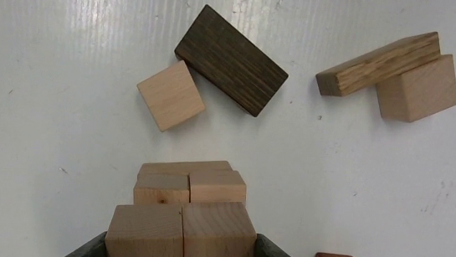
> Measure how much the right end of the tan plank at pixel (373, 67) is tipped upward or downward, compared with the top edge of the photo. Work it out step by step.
Ends: right (439, 39); left (319, 90)
Result: 23 degrees upward
